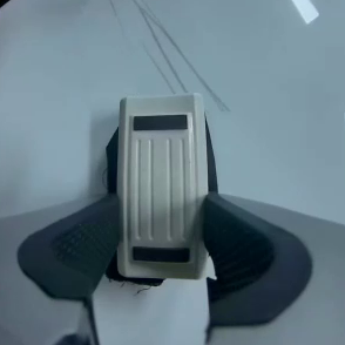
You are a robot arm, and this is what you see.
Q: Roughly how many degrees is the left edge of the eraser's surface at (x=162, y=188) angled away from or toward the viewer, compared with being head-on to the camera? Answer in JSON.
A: {"direction": "away", "degrees": 4}
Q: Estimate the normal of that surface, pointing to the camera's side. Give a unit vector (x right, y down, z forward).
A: [-0.02, 0.05, -1.00]
